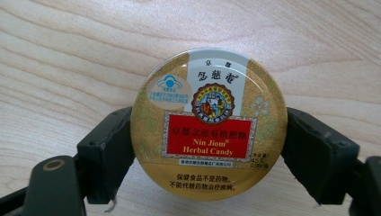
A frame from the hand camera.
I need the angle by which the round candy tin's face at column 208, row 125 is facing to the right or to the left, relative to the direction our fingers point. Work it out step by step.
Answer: Normal (right, down, forward): (0.05, 0.21, -0.98)
Fingers: (-0.01, -0.31, 0.95)
Result: 2 deg to the right.
